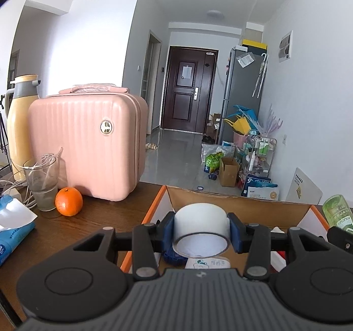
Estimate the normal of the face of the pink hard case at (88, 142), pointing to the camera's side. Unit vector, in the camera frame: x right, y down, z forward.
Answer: x=-0.12, y=0.38, z=-0.92
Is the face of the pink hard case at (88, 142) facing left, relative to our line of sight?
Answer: yes
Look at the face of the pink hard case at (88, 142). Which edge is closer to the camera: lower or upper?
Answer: the upper edge
